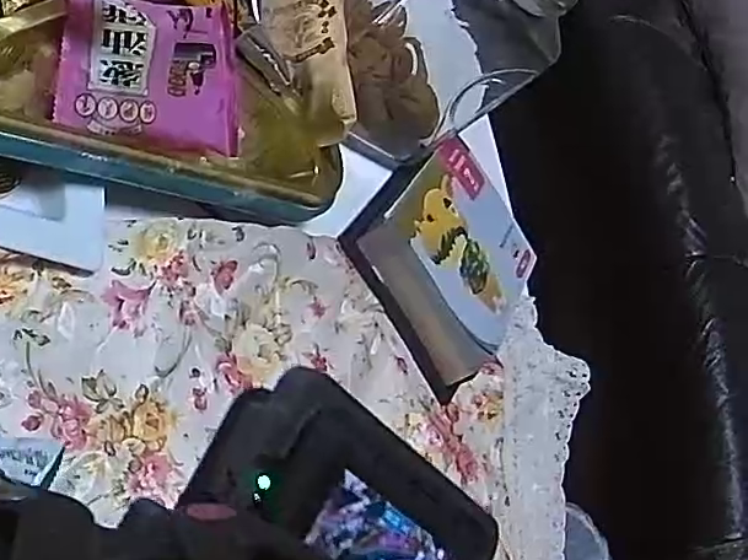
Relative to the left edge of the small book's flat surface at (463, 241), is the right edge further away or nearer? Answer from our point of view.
further away
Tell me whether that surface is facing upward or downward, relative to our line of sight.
upward
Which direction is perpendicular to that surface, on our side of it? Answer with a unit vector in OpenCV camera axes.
x=0.71, y=-0.38, z=-0.60
